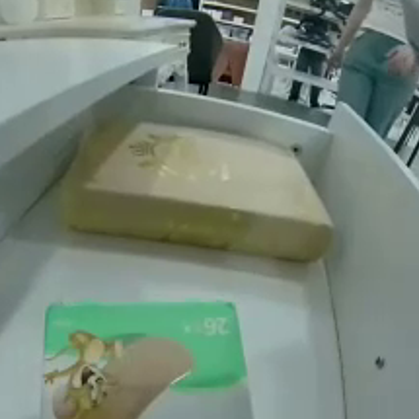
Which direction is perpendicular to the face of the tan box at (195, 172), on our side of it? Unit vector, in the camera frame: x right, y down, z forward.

[0.24, -0.80, -0.55]

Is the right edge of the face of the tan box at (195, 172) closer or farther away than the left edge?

Farther away

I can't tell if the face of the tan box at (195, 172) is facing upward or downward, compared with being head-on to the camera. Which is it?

Up

